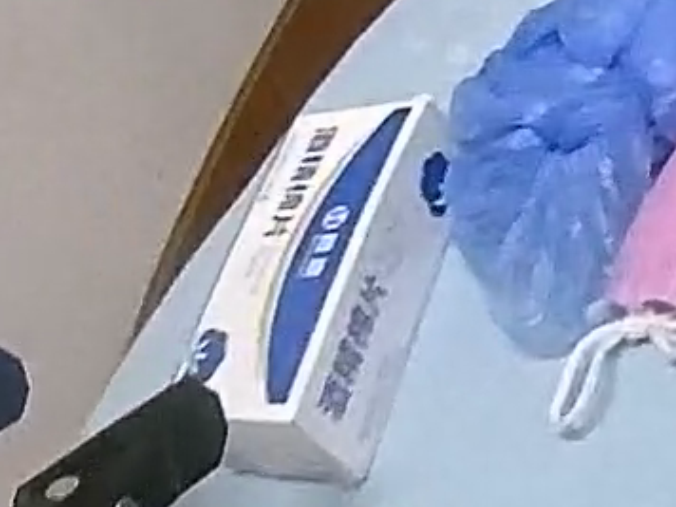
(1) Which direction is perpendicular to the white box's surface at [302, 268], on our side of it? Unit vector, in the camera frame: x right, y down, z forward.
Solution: (-0.55, -0.60, -0.58)
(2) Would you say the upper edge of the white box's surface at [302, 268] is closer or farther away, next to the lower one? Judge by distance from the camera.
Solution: farther away
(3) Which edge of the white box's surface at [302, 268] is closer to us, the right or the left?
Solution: the right edge
